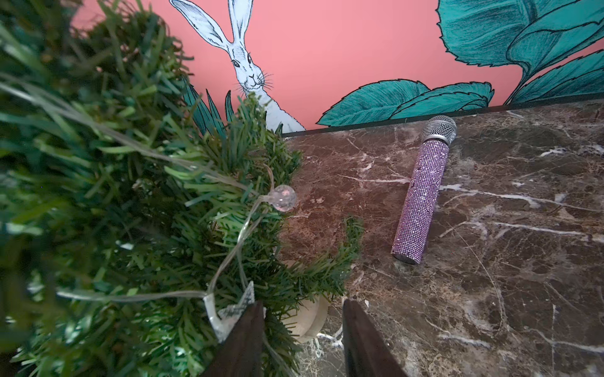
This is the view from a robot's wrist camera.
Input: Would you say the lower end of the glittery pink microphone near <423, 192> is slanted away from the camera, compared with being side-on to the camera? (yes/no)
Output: No.
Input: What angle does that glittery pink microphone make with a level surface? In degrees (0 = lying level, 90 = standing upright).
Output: 3°.
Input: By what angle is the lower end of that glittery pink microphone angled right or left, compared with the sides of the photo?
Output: Left by 15°.
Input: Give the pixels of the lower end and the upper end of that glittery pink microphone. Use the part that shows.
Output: <405, 262> and <443, 115>
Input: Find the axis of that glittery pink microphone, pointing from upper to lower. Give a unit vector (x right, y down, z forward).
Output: [-0.42, 0.83, -0.35]
